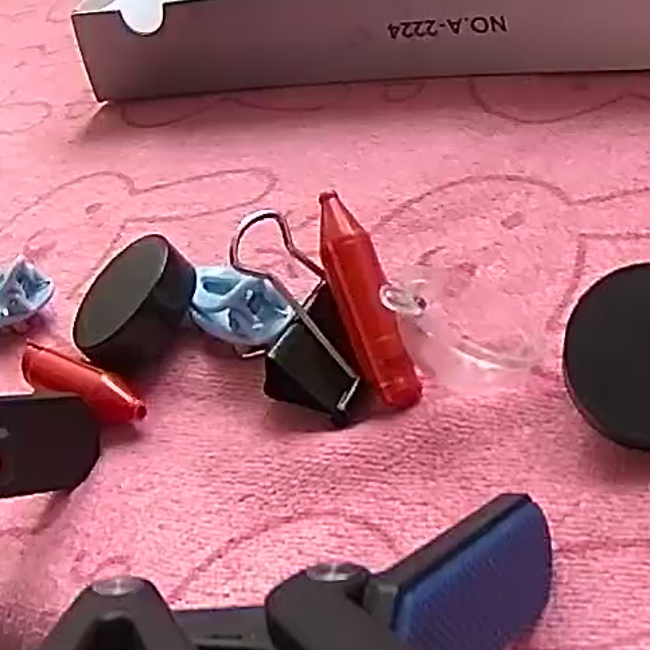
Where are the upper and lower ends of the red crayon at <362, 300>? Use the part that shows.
<326, 190> and <402, 409>
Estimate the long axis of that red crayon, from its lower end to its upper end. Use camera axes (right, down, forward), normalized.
[-0.32, -0.90, 0.30]
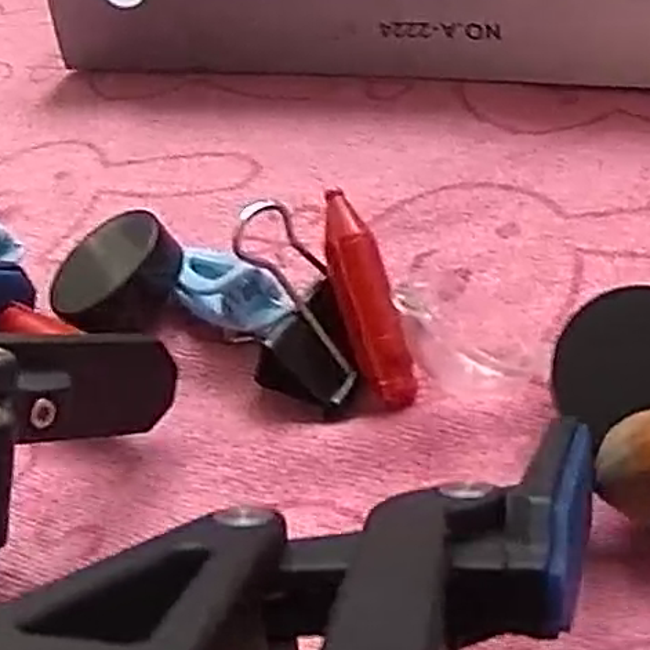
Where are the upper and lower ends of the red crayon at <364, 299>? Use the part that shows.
<331, 189> and <400, 408>
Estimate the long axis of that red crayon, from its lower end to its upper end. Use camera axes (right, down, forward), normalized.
[-0.28, -0.93, 0.25]
